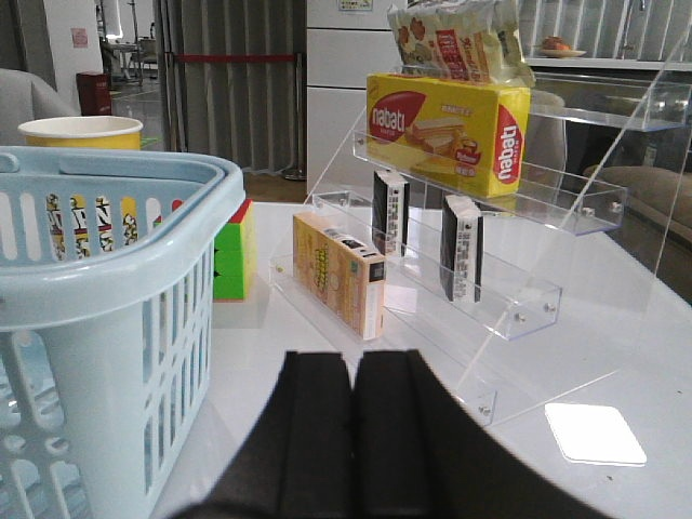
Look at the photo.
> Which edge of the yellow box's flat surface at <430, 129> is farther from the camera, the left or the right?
Left
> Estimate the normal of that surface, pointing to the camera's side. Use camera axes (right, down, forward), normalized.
x=-0.86, y=0.19, z=-0.48
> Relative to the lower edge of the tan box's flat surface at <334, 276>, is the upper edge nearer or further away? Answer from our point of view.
Nearer
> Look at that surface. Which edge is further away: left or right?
Left
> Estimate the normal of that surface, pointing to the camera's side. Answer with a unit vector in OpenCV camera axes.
x=-0.86, y=0.16, z=-0.48
